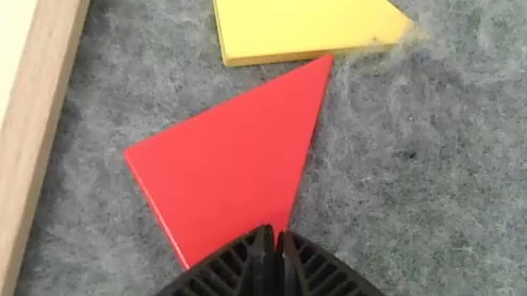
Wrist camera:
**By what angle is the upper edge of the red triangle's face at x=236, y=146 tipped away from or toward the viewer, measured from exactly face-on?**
17° away from the viewer

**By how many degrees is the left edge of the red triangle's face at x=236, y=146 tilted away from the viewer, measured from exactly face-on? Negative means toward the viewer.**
-6

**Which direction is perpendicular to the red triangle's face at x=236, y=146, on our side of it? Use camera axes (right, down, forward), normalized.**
(0.14, -0.29, -0.95)

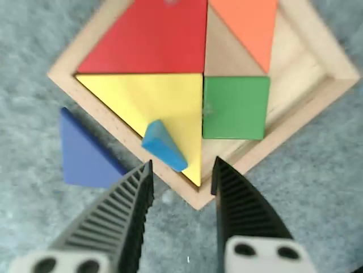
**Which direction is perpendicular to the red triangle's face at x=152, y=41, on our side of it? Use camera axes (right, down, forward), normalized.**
(-0.01, 0.34, -0.94)

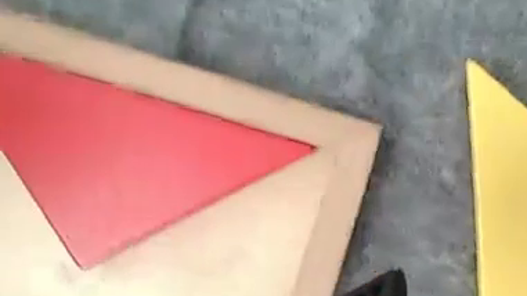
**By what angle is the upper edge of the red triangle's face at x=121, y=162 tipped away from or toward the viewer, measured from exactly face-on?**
4° toward the viewer

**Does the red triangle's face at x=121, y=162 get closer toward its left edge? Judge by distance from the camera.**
no

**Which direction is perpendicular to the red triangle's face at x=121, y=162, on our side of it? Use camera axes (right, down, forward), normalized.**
(-0.25, 0.04, -0.97)

